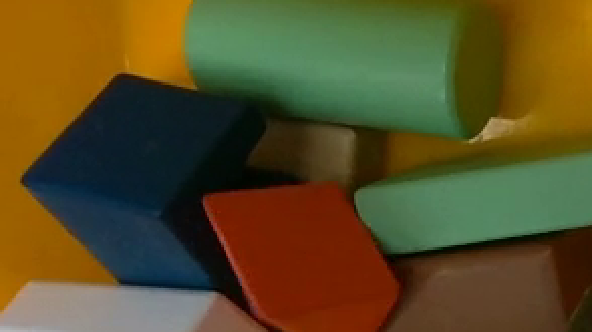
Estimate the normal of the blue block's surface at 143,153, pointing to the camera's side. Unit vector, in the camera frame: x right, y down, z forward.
x=-0.32, y=-0.55, z=-0.77
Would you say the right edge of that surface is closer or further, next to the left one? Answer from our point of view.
closer
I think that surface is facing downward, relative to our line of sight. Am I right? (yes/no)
no
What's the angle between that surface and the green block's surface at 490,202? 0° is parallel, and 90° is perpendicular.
48°
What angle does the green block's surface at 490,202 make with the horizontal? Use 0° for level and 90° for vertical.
5°
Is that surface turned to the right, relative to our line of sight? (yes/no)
no
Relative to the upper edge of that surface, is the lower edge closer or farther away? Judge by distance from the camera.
farther away
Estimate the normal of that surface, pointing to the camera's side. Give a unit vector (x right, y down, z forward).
x=-0.48, y=0.24, z=-0.84
